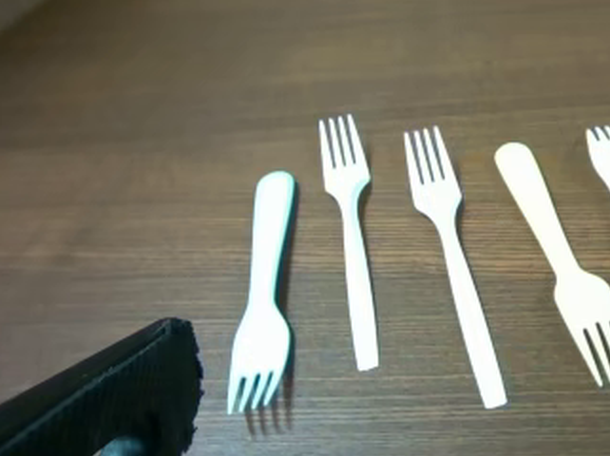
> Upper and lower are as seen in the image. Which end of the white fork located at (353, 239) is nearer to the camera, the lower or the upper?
the lower end
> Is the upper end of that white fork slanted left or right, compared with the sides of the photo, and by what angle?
7° left
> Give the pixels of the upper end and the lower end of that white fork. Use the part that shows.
(338, 116) and (368, 369)
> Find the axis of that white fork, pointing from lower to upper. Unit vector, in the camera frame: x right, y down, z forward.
[-0.04, -0.70, 0.71]
